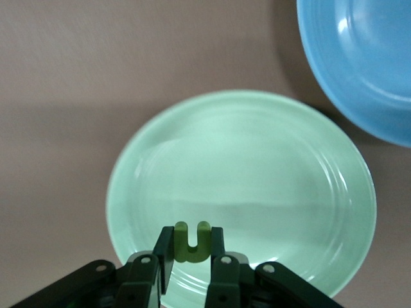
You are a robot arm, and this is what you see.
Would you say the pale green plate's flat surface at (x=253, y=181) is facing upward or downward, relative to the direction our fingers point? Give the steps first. Normal (right, down, forward): (-0.08, 0.31, -0.95)
Fingers: (0.01, -0.08, 1.00)
Result: Down.
